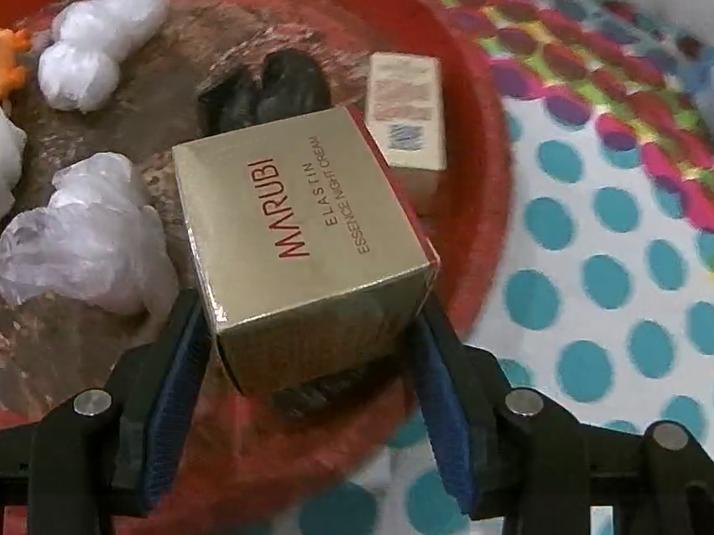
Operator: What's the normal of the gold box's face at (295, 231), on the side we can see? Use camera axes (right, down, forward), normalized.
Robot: x=0.11, y=-0.41, z=-0.90
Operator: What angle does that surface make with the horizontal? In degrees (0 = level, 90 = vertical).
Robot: 3°
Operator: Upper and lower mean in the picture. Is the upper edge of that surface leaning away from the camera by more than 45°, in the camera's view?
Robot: no
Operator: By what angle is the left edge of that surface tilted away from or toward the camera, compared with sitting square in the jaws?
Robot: toward by 1°
